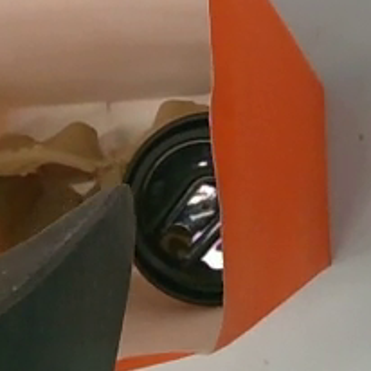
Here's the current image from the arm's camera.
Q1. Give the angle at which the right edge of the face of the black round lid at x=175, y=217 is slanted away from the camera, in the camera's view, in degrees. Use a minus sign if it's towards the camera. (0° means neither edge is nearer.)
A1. -17

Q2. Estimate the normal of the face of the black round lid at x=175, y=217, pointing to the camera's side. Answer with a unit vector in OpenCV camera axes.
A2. [-0.28, -0.03, -0.96]

